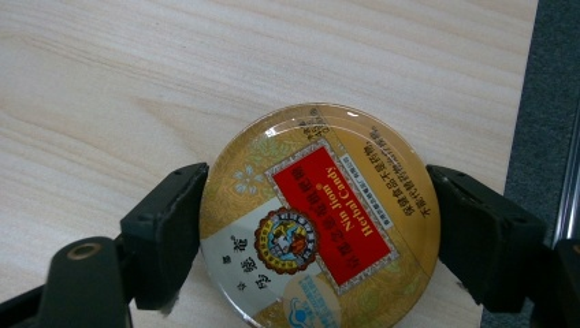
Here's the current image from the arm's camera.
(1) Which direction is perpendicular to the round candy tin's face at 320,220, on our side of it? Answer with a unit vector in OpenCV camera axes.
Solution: x=0.05, y=-0.18, z=-0.98
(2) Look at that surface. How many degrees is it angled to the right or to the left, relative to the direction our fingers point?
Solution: 3 degrees right
